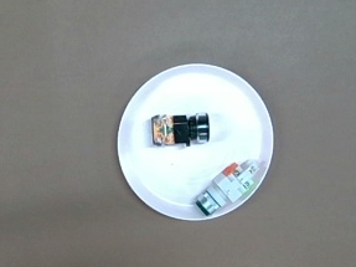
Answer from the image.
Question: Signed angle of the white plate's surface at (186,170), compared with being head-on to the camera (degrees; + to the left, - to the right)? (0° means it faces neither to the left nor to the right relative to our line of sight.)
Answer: -5

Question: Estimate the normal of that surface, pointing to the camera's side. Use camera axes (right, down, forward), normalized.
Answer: [0.07, 0.05, -1.00]

